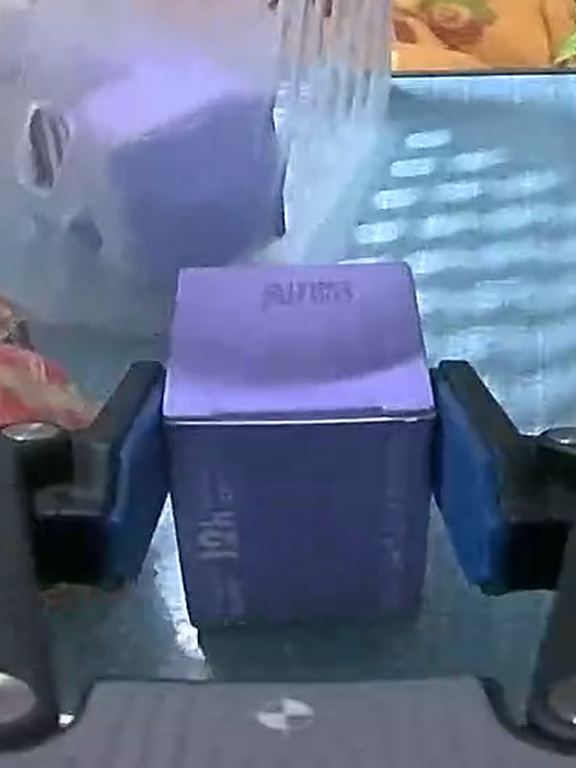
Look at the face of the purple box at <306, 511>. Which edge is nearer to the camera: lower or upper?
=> upper
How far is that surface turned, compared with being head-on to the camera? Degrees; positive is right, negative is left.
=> 0
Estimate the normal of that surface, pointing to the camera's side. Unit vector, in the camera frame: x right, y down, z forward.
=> x=-0.02, y=0.61, z=-0.79
